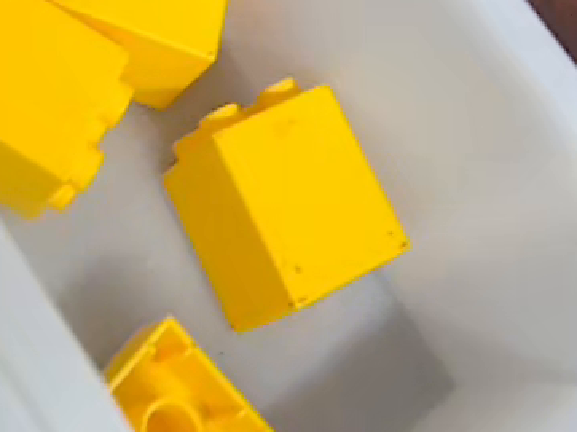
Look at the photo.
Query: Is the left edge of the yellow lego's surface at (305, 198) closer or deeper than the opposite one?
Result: Closer.
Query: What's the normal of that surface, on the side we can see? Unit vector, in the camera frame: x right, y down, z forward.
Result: x=0.45, y=-0.24, z=-0.86
